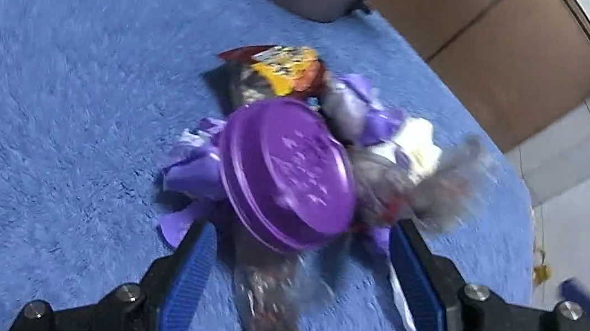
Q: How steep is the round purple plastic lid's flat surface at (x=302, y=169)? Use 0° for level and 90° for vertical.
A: 10 deg
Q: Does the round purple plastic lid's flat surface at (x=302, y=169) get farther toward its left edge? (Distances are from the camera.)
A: no
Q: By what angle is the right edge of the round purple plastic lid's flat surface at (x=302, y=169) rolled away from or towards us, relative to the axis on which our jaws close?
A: away from us by 42 deg
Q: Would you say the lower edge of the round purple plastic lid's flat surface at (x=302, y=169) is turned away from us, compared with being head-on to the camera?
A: no
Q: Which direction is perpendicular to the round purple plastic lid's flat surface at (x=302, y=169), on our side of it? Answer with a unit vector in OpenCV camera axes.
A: (0.66, -0.34, -0.67)
